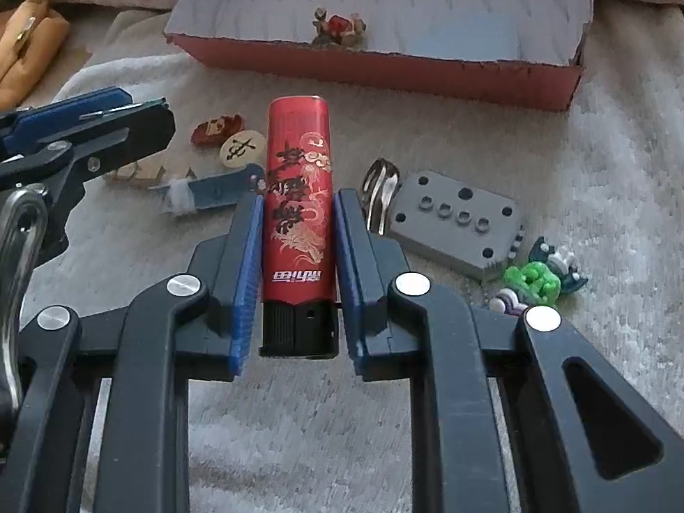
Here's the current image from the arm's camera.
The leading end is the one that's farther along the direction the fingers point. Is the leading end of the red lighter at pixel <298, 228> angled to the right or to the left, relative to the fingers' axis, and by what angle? To the left by 2 degrees
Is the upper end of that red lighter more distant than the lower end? Yes
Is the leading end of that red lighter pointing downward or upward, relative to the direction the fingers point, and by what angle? Upward by 34 degrees
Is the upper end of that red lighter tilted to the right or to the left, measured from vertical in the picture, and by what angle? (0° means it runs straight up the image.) To the left by 1 degree
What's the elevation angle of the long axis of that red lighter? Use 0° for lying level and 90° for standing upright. 6 degrees
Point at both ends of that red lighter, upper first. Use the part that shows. <295, 97> and <301, 358>
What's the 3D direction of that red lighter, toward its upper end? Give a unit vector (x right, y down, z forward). (-0.07, -0.94, 0.33)
